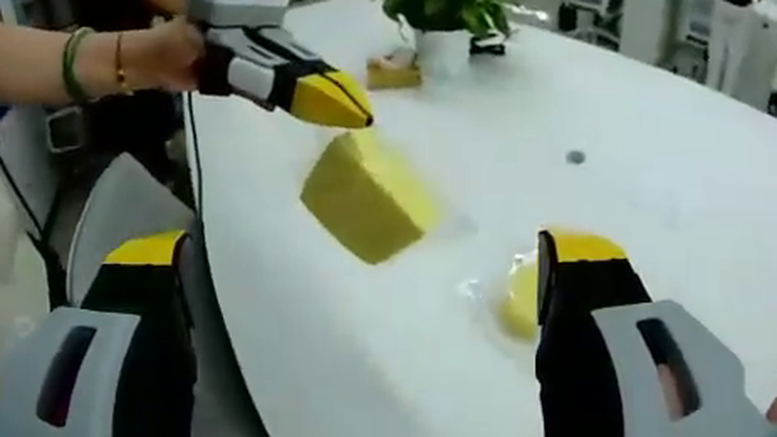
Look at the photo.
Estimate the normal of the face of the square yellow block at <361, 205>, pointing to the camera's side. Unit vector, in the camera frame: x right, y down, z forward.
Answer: [-0.43, 0.44, -0.78]
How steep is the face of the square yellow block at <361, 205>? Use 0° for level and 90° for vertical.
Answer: 73 degrees.
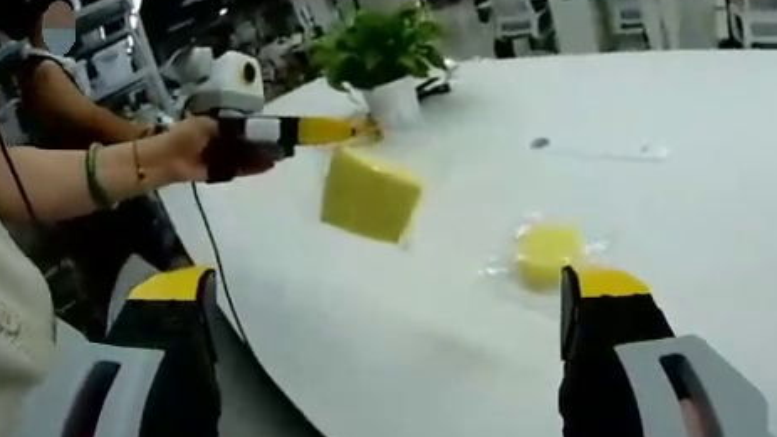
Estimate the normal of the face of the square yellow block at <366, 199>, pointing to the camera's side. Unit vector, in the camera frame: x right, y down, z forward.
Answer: [-0.18, 0.23, -0.96]
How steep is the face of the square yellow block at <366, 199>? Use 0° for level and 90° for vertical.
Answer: 66 degrees.
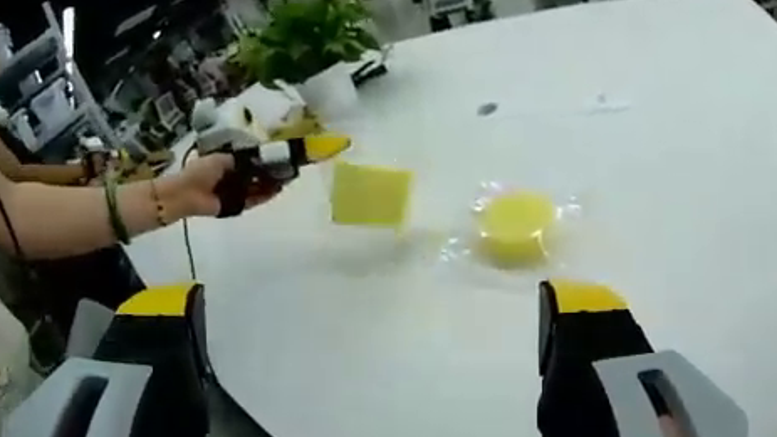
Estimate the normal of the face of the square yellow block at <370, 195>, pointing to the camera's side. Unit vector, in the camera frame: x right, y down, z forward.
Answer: [-0.01, 0.11, -0.99]
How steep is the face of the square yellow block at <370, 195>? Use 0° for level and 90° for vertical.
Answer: 57 degrees.
